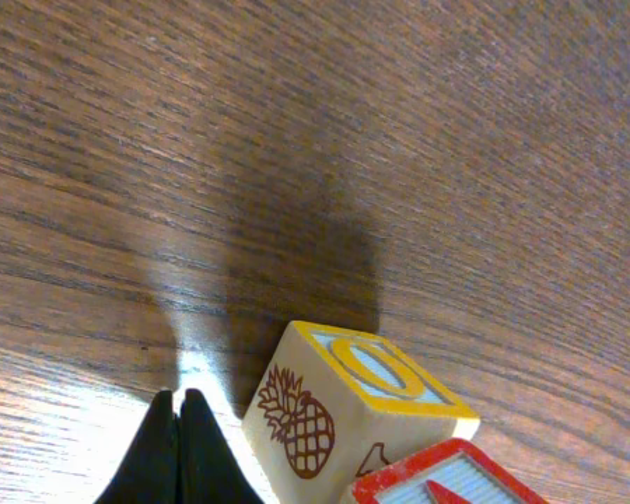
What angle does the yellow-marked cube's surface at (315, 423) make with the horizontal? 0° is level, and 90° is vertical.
87 degrees
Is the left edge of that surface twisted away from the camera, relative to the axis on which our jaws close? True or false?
true
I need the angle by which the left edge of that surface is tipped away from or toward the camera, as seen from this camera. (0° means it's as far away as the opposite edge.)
away by 46 degrees
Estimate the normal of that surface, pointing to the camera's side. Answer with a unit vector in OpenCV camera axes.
(-0.72, -0.24, -0.65)
